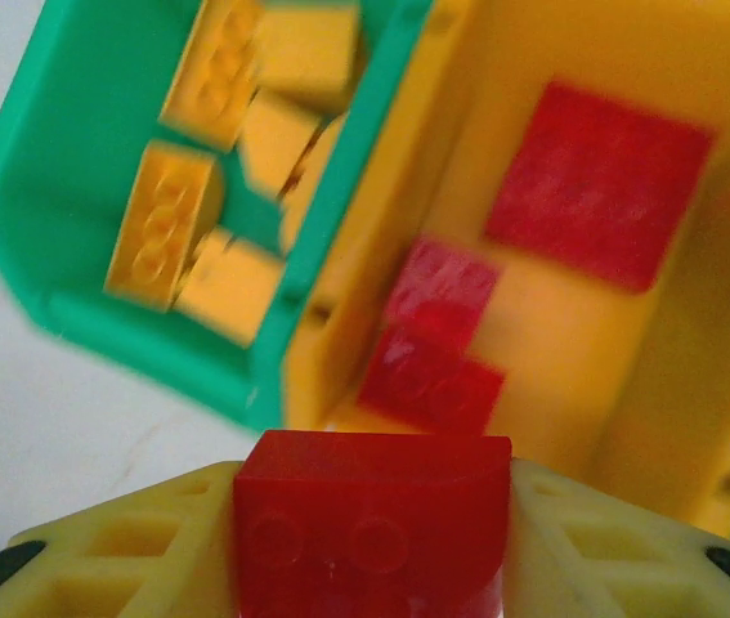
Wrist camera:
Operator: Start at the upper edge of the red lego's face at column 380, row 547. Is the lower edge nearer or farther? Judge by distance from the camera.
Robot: farther
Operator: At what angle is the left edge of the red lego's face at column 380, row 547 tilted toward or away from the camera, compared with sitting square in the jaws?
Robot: 0 deg
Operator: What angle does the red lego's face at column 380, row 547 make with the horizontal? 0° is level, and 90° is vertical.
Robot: 13 deg
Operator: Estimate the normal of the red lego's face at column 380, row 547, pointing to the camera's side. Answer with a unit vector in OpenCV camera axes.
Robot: x=-0.02, y=0.12, z=-0.99
